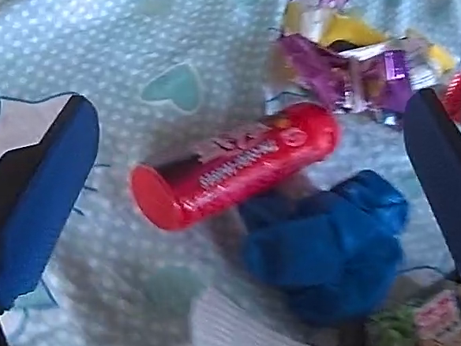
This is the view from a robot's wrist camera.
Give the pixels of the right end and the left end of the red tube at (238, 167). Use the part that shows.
(336, 116) and (139, 213)
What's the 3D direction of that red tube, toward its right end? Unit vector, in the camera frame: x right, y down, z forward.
x=0.75, y=-0.38, z=0.53
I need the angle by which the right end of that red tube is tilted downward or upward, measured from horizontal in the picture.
26 degrees up
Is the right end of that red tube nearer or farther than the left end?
farther
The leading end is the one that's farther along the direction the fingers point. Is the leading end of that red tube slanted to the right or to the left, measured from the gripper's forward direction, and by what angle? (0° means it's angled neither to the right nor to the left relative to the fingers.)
48 degrees right
